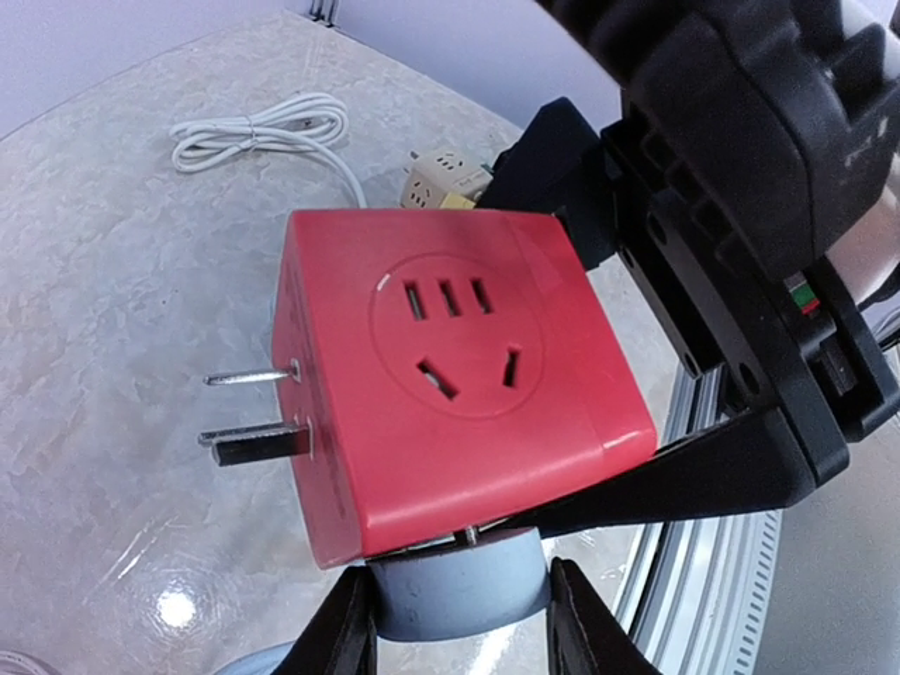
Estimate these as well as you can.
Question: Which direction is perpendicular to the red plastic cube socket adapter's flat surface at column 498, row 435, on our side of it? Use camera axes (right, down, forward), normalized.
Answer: x=0.31, y=-0.46, z=-0.83

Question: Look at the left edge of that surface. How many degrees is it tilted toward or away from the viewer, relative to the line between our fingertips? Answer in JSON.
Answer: {"direction": "toward", "degrees": 19}

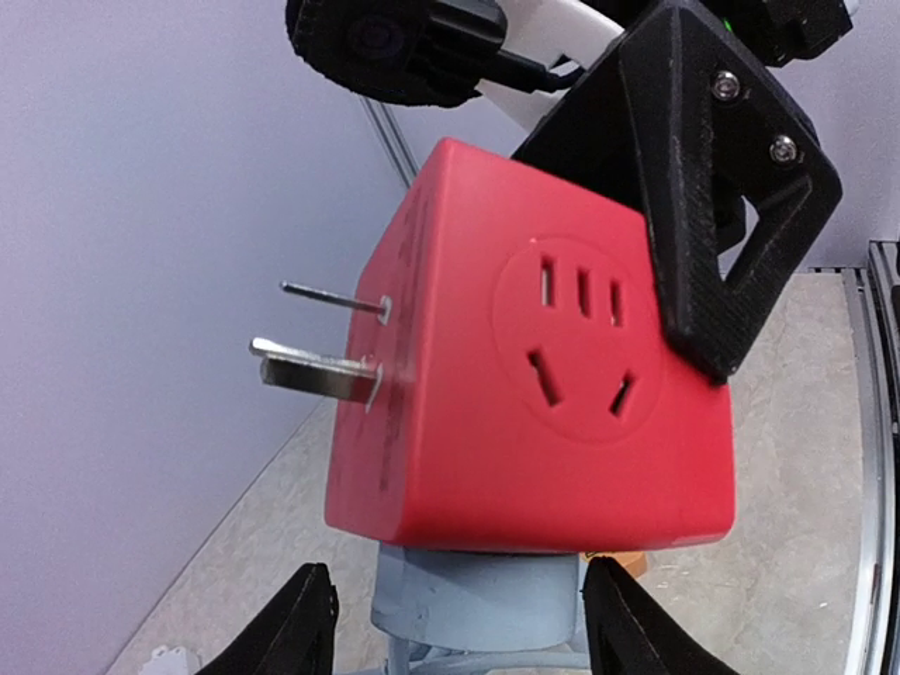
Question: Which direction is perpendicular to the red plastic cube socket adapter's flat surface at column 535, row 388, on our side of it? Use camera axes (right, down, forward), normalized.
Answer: x=0.29, y=-0.25, z=-0.92

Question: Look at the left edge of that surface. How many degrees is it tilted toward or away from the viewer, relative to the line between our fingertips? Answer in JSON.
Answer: {"direction": "toward", "degrees": 18}

